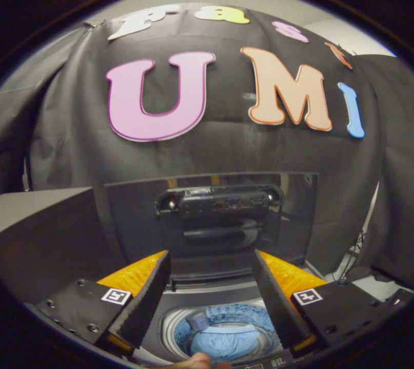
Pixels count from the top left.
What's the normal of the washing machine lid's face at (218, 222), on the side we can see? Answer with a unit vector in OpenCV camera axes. (0.06, 0.17, -0.98)
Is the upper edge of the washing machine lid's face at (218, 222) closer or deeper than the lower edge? closer
